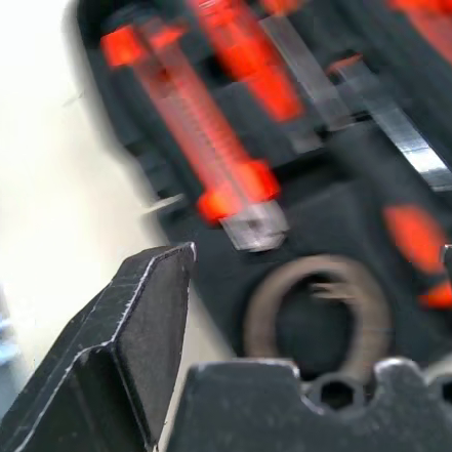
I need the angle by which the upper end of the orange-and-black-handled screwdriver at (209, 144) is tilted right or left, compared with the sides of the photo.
30° left
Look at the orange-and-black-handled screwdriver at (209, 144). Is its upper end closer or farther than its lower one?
farther
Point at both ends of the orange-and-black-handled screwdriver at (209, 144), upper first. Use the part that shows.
(136, 17) and (269, 251)
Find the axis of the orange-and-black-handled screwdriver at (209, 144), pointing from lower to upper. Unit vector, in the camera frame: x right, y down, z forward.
(-0.44, -0.81, 0.39)
